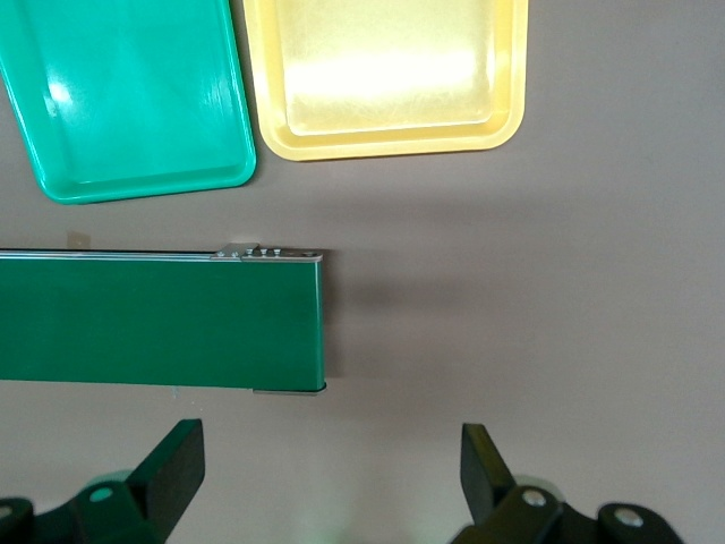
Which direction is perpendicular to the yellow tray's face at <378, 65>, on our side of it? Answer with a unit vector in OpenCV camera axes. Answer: x=-0.07, y=0.30, z=-0.95
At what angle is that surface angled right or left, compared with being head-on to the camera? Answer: 2 degrees left
